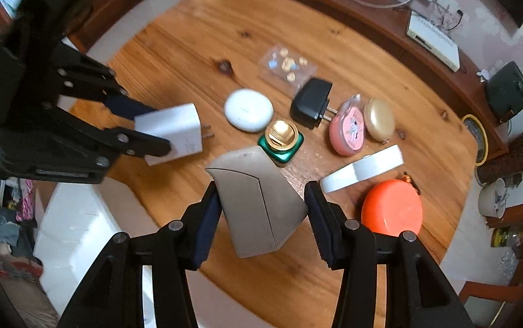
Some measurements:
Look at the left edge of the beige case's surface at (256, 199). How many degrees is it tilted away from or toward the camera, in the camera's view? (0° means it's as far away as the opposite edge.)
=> 0 deg
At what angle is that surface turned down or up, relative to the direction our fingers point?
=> up by 21 deg
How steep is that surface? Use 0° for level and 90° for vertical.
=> 15 deg
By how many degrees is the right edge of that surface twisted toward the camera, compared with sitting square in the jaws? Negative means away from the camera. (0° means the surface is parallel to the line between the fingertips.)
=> -2
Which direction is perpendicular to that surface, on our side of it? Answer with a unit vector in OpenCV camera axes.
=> (0.02, 0.04, -1.00)
